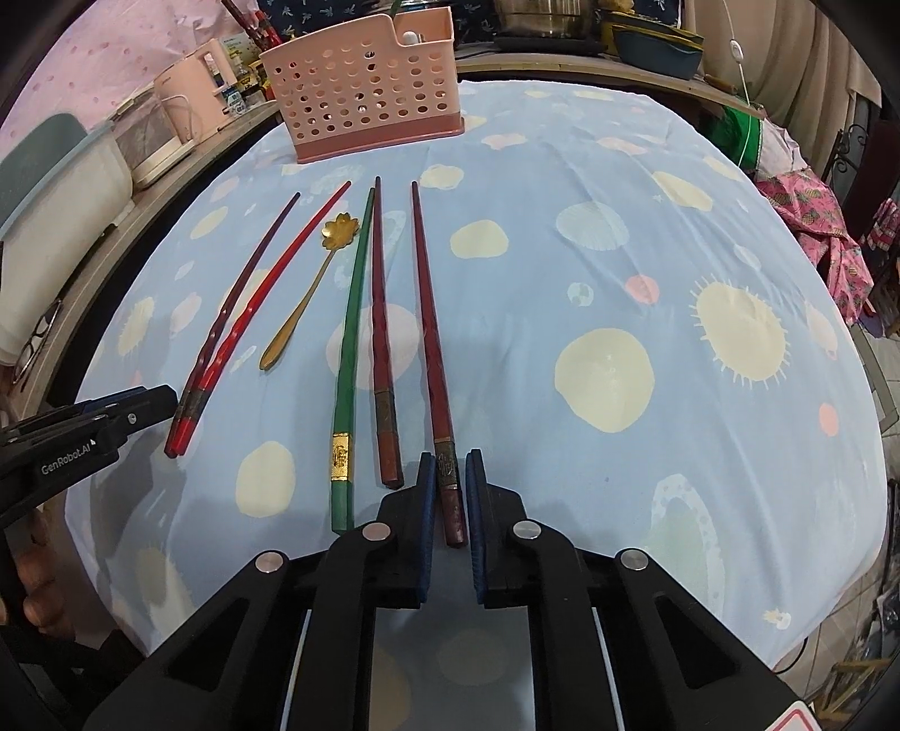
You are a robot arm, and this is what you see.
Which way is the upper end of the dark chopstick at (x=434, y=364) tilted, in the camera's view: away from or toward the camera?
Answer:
away from the camera
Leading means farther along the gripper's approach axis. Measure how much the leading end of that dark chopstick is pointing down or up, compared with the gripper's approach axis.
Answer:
up by 43°
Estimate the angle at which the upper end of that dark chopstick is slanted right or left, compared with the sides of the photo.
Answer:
left by 7°
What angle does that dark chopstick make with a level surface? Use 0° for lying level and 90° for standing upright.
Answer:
1°
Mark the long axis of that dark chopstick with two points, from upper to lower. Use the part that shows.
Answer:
(x=414, y=181) and (x=457, y=547)
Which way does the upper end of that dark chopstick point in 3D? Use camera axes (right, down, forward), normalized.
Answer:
x=-0.12, y=-0.82, z=0.56
